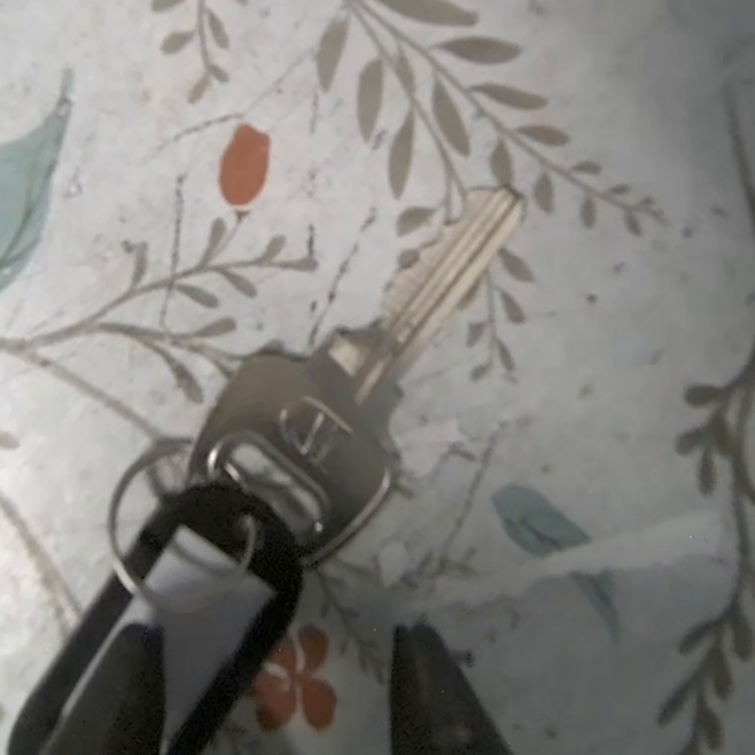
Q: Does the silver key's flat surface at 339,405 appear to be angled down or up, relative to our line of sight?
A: Down
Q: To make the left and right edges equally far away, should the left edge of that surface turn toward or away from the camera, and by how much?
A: Turn it 6 degrees away from the camera
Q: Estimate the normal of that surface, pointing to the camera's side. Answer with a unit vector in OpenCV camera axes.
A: (0.14, 0.21, -0.97)
